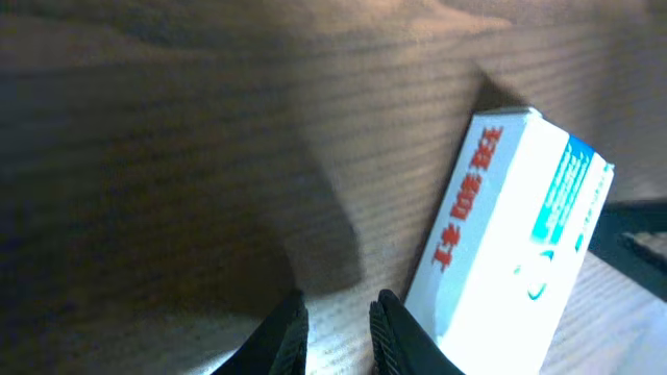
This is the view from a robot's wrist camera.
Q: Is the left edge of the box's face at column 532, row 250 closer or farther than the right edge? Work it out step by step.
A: Normal (right, down, forward): x=0.39, y=0.14, z=-0.91
Result: Closer.
